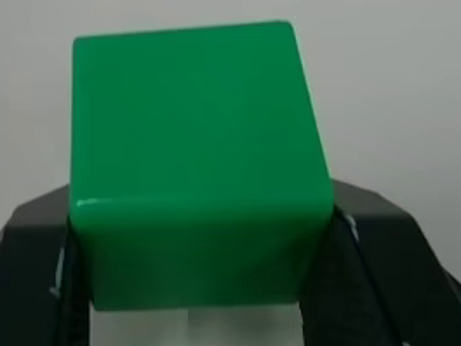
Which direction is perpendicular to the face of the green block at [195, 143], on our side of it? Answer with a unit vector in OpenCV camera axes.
[0.06, -0.60, -0.80]
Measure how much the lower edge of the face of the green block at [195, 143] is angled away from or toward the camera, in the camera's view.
40 degrees toward
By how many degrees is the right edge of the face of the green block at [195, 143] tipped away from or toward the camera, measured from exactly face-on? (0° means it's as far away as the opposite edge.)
1 degree away
